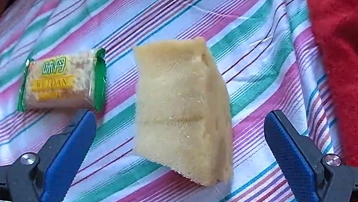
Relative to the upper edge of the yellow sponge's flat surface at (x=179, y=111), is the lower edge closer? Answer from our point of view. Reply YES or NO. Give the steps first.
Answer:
Normal (right, down, forward): x=-0.39, y=-0.26, z=-0.88
Result: YES
